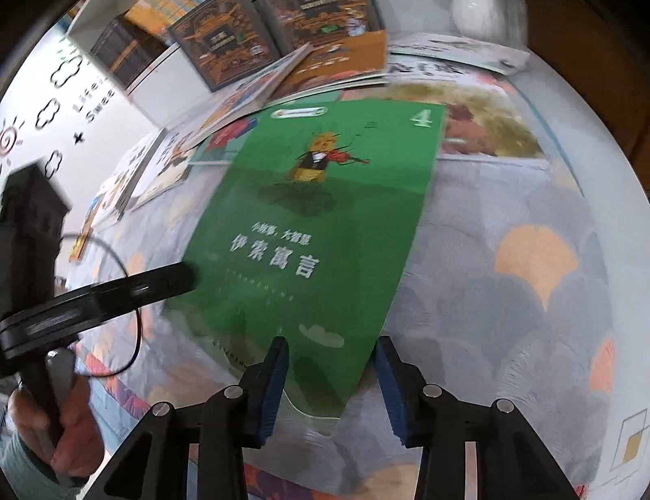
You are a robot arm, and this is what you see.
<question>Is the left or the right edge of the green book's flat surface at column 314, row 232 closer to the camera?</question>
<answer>Right.</answer>
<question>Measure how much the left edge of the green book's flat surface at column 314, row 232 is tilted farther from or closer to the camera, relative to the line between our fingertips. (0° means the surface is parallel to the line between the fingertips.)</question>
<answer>Farther by 21°.</answer>
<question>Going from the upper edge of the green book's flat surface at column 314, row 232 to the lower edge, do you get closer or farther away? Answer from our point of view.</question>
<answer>Closer.</answer>
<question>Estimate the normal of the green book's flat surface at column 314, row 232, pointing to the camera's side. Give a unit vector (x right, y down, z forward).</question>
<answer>[-0.36, -0.38, -0.85]</answer>
